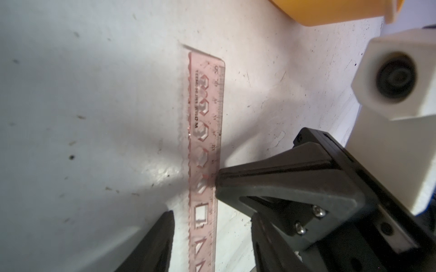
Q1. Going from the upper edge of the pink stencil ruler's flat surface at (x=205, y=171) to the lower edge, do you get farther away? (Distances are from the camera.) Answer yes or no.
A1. yes

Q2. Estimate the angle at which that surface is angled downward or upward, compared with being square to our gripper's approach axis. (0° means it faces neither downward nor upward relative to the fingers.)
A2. up by 10 degrees

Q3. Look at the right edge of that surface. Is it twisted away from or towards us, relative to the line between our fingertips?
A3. away

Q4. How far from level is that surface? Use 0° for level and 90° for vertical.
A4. 1 degree

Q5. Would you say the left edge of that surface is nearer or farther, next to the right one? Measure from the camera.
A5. nearer

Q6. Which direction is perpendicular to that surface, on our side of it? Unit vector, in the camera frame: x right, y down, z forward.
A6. [0.65, 0.23, -0.72]

